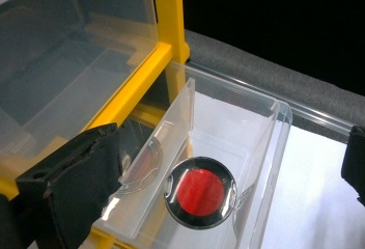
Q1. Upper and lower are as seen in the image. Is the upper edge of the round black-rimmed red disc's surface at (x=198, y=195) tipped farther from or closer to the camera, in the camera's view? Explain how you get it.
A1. Normal (right, down, forward): x=-0.06, y=-0.55, z=-0.84
Result: farther from the camera

